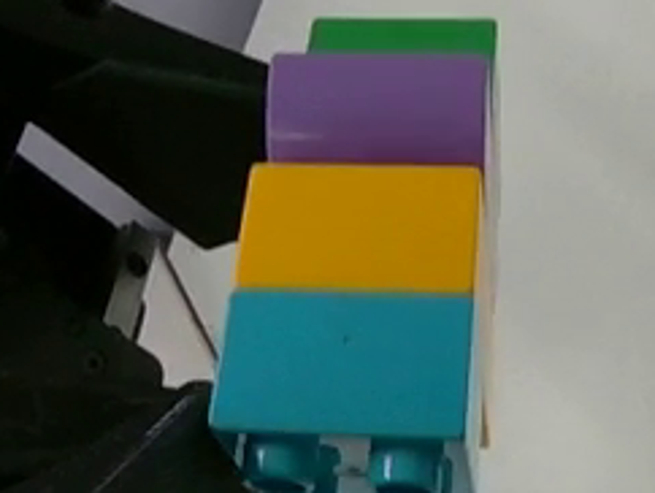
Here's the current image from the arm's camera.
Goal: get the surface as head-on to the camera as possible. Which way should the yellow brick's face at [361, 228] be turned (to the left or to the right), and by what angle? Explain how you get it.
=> Normal (right, down, forward): (-0.21, -0.49, -0.85)
Result: Turn it 12 deg right
